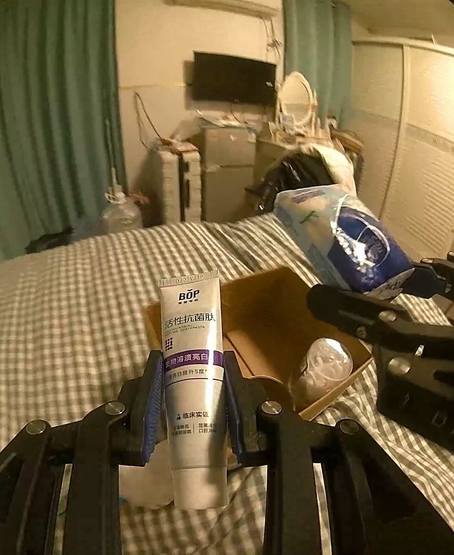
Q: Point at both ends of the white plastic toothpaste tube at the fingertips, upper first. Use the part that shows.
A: (184,272) and (203,509)
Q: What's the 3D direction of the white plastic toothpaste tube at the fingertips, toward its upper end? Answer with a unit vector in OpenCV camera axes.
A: x=-0.15, y=-0.84, z=0.53
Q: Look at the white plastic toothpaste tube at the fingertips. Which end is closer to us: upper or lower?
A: lower
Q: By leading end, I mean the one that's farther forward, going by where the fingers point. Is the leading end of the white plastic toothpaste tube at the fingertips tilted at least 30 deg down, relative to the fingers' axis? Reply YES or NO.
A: NO
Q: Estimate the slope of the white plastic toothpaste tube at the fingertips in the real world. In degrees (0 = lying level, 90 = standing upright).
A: 16 deg
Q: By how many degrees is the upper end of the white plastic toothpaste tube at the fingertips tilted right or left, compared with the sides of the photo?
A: 5 deg left
